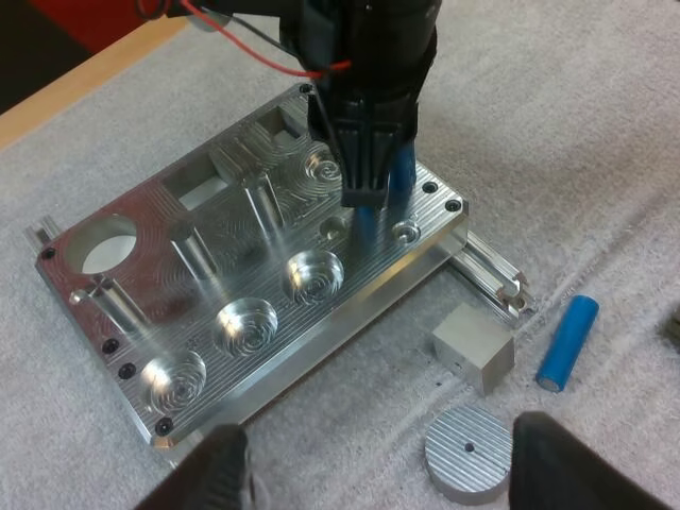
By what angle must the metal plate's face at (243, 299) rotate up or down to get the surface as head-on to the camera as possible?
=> Turn it down by 30°
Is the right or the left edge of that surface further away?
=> Left
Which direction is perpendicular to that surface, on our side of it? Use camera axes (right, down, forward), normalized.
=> x=-0.14, y=-0.54, z=-0.83
